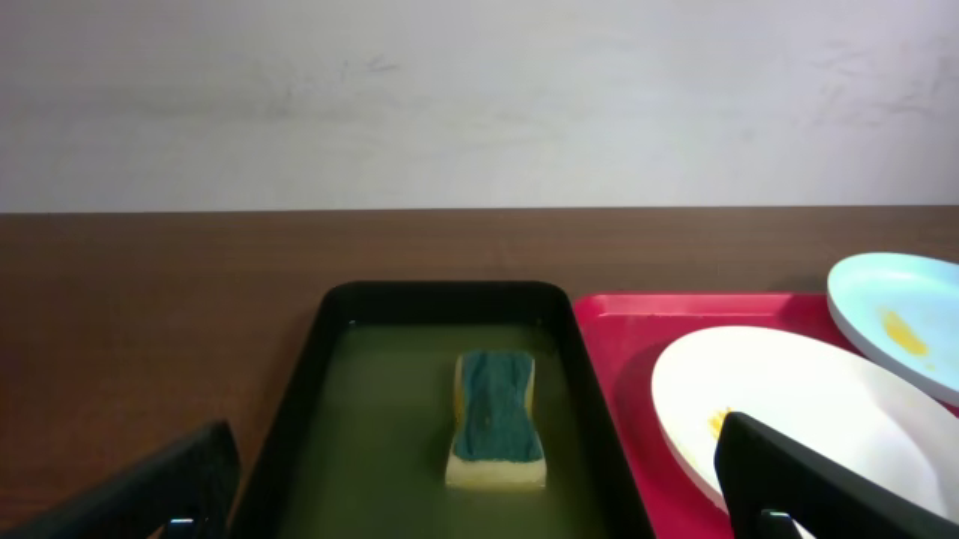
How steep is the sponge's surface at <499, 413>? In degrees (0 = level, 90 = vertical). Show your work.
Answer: Normal (right, down, forward): (0.05, -0.83, -0.55)
Up: (0.02, -0.87, -0.49)
Result: 5°
